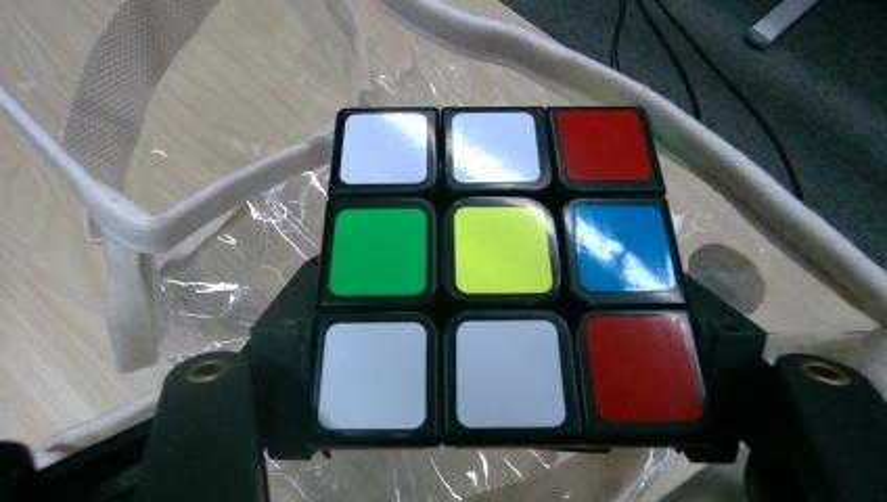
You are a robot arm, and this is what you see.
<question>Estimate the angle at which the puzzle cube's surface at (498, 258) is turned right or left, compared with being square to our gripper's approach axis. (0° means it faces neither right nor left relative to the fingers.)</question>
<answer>left by 2 degrees</answer>
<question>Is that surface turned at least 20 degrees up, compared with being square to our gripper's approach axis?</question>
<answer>yes</answer>
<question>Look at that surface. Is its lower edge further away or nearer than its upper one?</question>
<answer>nearer</answer>
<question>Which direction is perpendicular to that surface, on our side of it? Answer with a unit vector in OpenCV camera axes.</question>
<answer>(-0.01, -0.42, -0.91)</answer>
